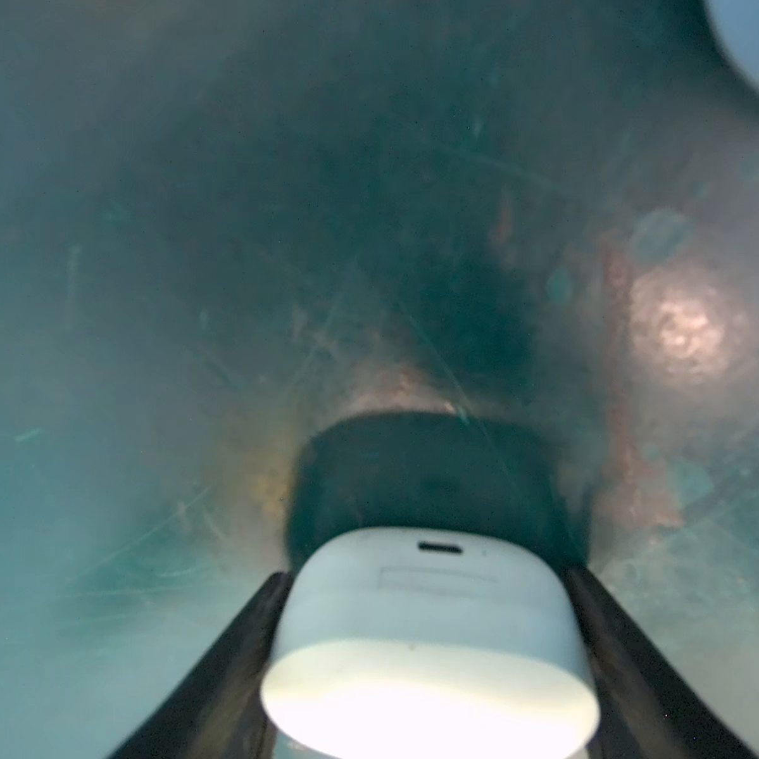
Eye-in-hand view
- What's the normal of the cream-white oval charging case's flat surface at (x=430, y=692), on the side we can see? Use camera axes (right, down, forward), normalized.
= [-0.12, 0.40, -0.91]
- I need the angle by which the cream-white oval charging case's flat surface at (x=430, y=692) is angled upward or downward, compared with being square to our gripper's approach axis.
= up by 6°
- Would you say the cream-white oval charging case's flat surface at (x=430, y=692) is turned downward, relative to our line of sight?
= yes
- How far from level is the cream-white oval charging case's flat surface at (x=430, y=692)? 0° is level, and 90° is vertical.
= 8°
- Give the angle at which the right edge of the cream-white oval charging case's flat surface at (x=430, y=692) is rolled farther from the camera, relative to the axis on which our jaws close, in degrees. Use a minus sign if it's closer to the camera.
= -2
